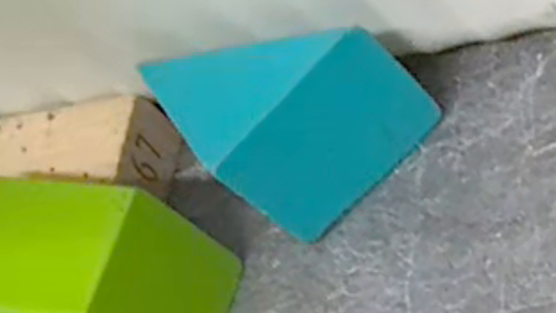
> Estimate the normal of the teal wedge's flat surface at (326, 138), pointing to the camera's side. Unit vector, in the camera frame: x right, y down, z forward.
x=0.33, y=0.49, z=-0.81
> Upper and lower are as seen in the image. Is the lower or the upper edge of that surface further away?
Lower
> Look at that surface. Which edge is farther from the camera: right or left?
Right
